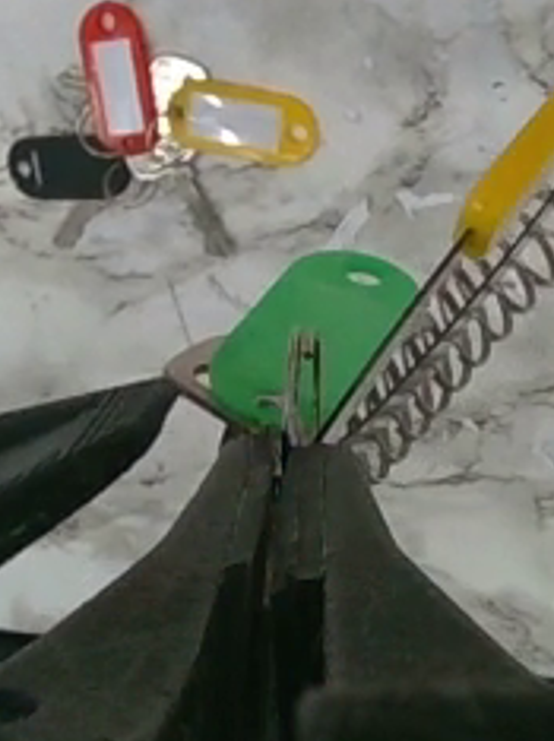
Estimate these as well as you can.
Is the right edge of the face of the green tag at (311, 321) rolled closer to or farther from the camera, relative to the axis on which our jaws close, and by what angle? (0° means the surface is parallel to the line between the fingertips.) 4° closer
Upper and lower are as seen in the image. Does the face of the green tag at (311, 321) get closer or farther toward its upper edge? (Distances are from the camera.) Farther
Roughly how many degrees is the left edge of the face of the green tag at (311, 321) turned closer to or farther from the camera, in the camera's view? 7° farther
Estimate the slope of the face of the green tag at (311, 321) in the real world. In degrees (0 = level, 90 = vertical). 74°
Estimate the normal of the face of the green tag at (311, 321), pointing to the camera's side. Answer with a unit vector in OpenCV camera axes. (-0.10, -0.74, -0.66)
